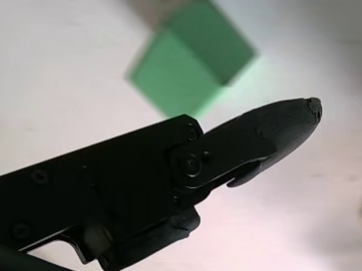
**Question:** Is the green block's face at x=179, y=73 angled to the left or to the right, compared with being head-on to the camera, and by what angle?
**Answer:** To the left by 31°.

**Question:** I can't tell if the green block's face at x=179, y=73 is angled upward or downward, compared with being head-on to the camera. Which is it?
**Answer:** Downward.

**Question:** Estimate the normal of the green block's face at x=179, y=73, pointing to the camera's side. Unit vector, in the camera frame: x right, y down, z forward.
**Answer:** x=-0.47, y=0.51, z=-0.72

